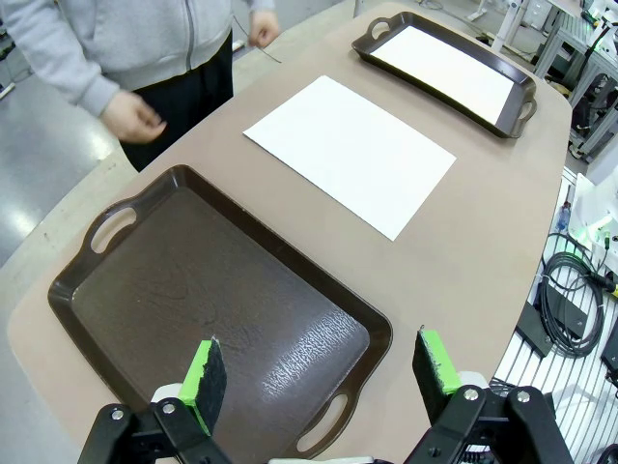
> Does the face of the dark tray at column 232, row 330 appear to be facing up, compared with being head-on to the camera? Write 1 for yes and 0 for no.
1
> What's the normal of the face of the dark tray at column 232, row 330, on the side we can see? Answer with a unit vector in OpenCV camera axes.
[0.06, -0.45, -0.89]
